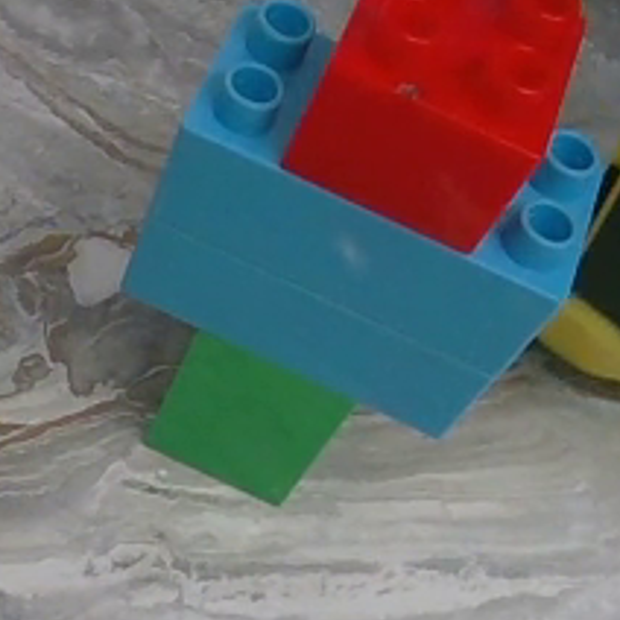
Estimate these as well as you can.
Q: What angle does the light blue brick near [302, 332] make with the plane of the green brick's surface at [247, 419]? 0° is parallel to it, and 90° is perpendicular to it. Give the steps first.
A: Ends: right [471, 417]; left [137, 251]
Axis, left to right (right, down, forward): [0.89, 0.45, 0.06]
Other normal: [-0.23, 0.65, -0.72]
Result: 3°
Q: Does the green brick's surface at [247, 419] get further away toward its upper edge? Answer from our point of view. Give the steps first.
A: Normal (right, down, forward): [-0.23, 0.65, -0.72]
Result: No
